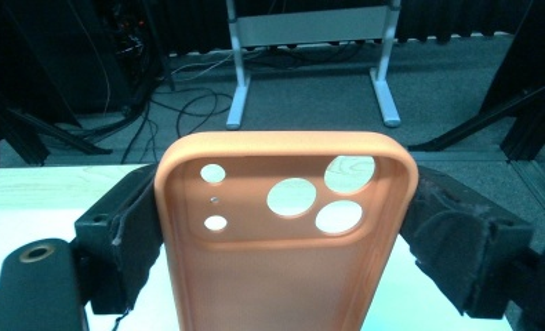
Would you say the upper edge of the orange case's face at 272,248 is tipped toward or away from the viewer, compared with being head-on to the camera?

Toward.

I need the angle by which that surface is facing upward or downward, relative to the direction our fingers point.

7 degrees down.

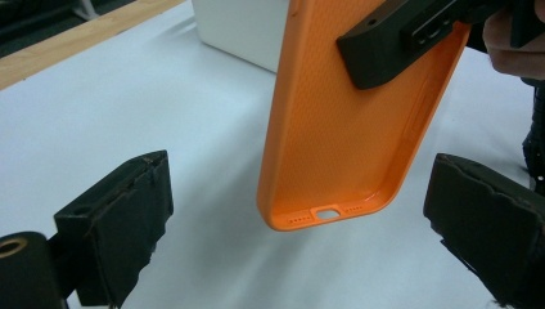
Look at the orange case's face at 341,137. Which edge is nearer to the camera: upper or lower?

Upper.

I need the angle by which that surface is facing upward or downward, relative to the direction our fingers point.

14 degrees down.

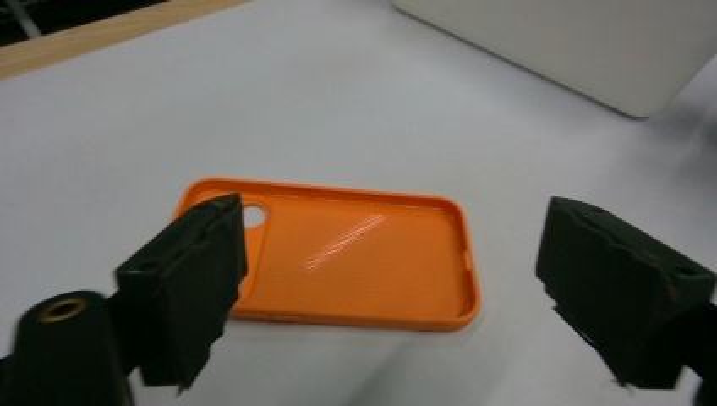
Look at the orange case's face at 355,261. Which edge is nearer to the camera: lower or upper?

Lower.

